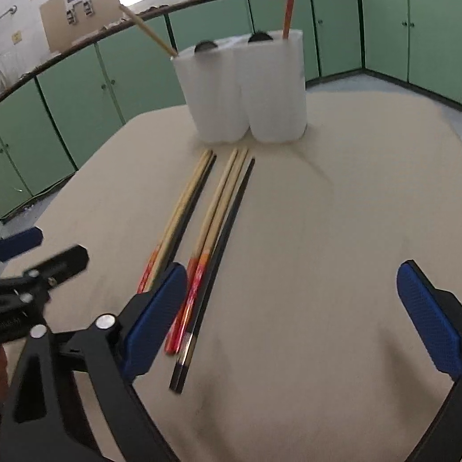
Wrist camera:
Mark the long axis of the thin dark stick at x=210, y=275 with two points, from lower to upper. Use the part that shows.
x=175, y=392 and x=254, y=157
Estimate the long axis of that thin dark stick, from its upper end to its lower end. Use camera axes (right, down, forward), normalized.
[-0.27, 0.75, -0.61]
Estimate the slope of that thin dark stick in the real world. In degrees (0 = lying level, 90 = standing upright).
0 deg
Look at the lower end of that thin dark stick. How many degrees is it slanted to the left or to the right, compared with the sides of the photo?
19 deg to the left
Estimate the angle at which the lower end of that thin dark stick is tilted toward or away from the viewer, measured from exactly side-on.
34 deg toward the viewer
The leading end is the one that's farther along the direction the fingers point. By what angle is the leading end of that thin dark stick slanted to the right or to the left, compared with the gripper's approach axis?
7 deg to the right
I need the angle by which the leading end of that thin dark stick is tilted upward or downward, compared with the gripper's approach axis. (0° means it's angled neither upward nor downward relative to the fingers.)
25 deg upward
